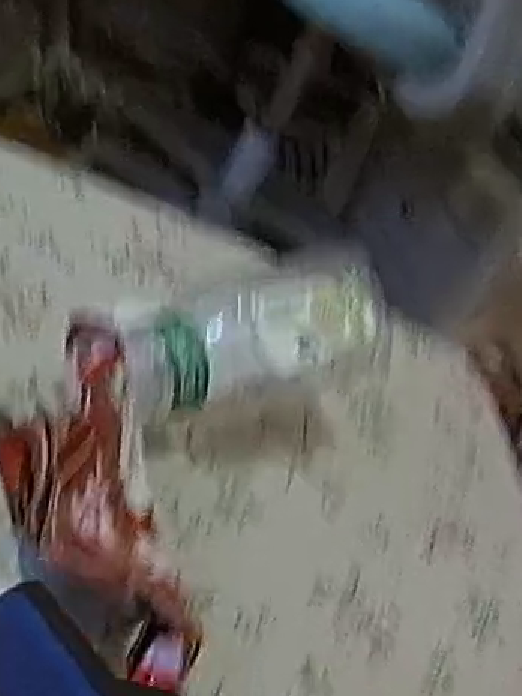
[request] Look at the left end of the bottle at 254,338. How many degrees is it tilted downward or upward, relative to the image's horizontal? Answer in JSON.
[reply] {"direction": "down", "degrees": 16}
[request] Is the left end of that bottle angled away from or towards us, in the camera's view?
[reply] Towards
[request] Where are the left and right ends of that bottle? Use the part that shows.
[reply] 123,375 and 383,298
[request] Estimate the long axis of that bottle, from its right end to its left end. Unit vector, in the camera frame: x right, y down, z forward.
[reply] [-0.79, 0.21, -0.57]
